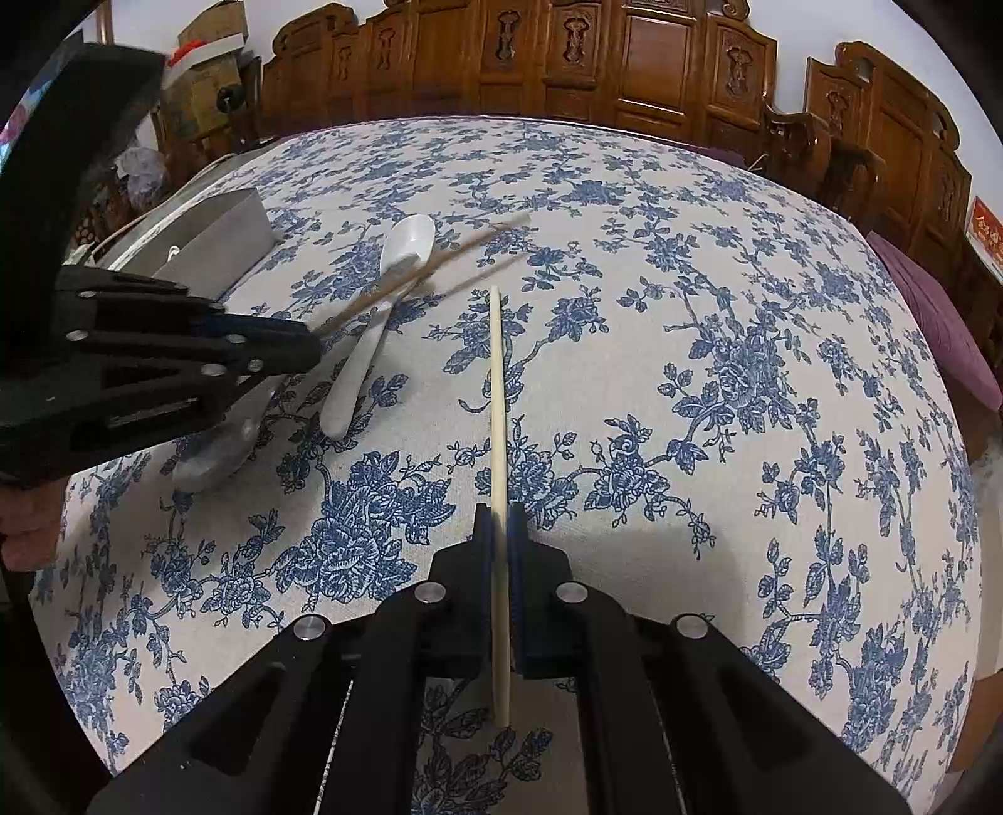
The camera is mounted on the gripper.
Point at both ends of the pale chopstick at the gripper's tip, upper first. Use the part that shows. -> 495,285 and 503,727
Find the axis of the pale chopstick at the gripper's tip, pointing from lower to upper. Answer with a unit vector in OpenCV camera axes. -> (-0.02, -0.79, 0.61)
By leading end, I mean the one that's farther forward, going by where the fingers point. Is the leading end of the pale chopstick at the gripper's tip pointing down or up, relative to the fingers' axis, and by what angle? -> 40 deg up
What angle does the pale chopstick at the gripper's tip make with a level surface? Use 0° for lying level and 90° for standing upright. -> 2 deg
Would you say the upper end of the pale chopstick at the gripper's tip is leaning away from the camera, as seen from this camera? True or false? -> True
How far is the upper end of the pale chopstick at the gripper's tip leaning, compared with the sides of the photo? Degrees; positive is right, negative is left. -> -1
